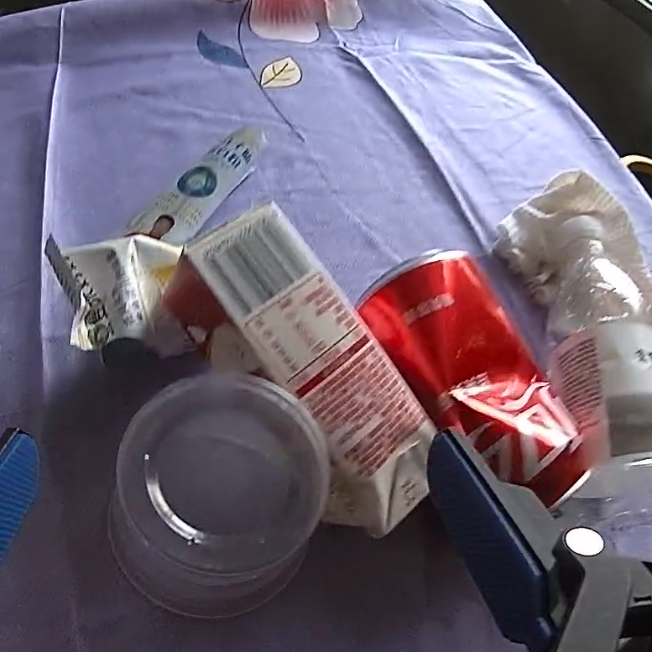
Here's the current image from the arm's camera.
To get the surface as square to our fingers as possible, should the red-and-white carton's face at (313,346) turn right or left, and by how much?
turn it 13 degrees left

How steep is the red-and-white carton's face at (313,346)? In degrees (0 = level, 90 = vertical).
17 degrees

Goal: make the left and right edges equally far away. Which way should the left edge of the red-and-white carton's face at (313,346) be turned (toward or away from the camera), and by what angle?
turn it 21 degrees away from the camera

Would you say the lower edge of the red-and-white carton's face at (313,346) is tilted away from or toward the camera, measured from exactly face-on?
toward the camera

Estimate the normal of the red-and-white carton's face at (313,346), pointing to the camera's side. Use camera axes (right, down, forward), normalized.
[0.37, -0.25, -0.90]

